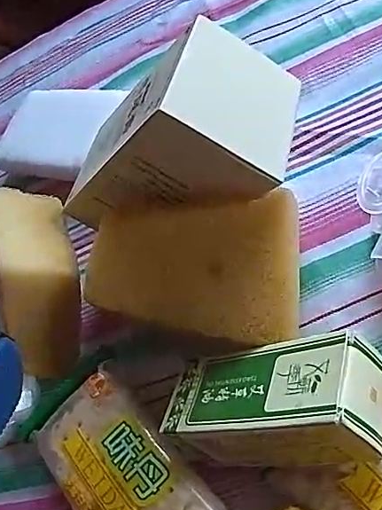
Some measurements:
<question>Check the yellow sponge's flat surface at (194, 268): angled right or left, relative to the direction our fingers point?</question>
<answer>left</answer>
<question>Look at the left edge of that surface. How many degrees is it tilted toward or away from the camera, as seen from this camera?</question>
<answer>away by 21°</answer>
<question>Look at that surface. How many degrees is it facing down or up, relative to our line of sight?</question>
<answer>up by 16°</answer>
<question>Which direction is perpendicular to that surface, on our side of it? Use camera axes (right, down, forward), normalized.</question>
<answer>[-0.35, -0.29, -0.89]</answer>
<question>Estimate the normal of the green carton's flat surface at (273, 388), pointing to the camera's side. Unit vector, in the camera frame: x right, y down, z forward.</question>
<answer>[-0.65, -0.59, -0.47]</answer>
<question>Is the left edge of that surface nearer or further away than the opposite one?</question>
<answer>further away</answer>
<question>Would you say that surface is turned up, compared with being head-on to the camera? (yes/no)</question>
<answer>yes</answer>
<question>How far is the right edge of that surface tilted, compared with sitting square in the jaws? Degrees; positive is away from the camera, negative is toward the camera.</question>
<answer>-38</answer>
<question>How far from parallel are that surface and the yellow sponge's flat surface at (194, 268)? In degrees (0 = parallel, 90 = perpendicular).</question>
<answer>35°</answer>
